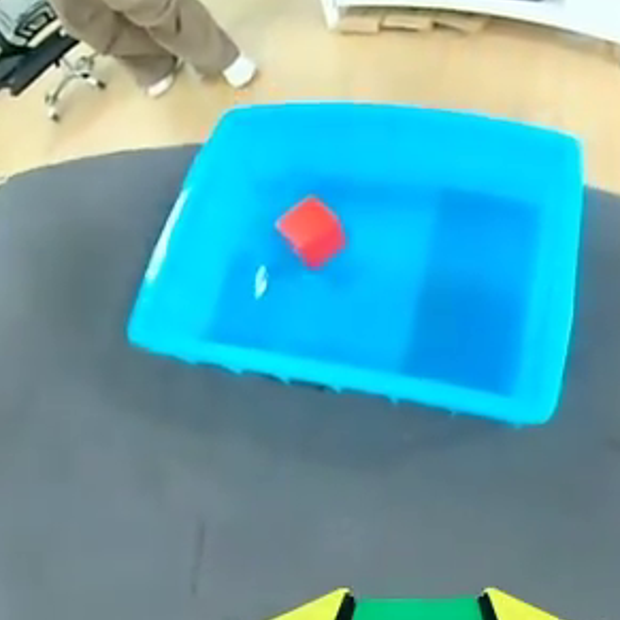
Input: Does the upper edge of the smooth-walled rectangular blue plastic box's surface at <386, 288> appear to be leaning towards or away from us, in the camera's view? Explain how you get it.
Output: Normal (right, down, forward): x=-0.28, y=-0.35, z=-0.89
Result: away from us
